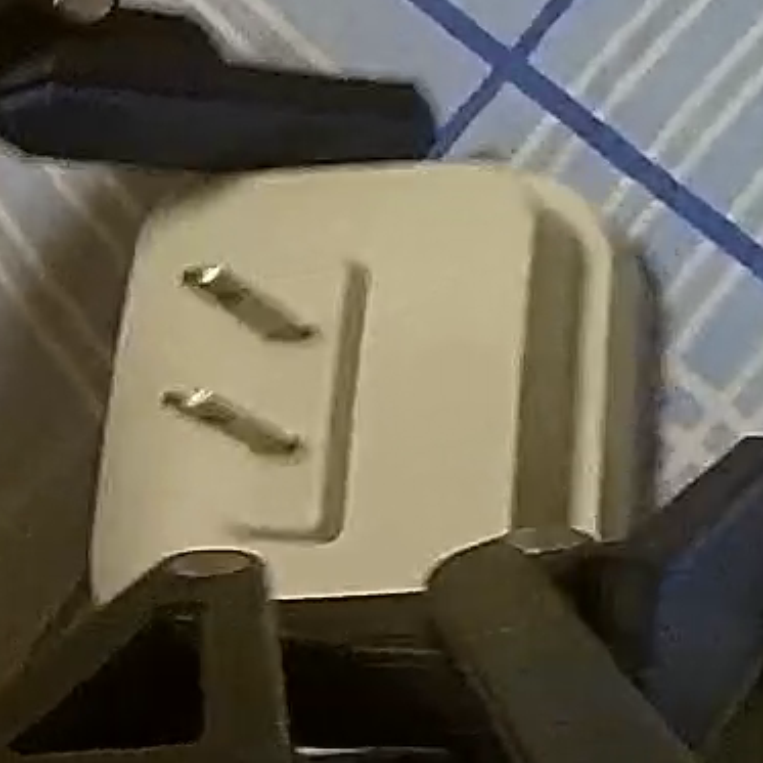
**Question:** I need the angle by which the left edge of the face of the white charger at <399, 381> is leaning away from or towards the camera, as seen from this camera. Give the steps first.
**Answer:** Normal (right, down, forward): (-0.38, -0.27, -0.88)
Result: 23 degrees away from the camera

